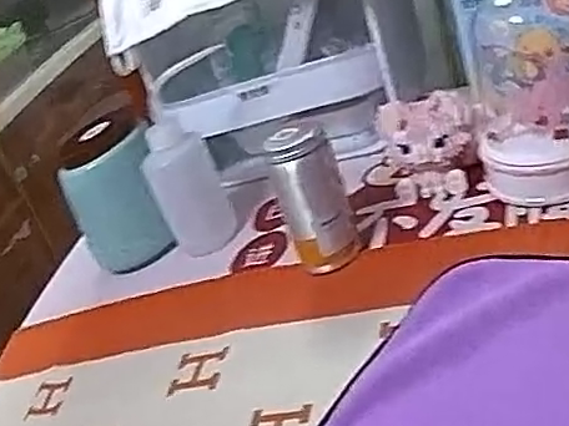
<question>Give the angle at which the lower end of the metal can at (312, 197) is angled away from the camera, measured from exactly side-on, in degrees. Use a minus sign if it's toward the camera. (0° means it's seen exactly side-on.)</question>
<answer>21</answer>
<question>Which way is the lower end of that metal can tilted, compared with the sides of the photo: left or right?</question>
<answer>Right.</answer>
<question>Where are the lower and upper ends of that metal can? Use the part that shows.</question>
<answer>(337, 268) and (289, 125)</answer>
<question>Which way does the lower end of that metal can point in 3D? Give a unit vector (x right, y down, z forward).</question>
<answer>[0.35, 0.87, 0.36]</answer>
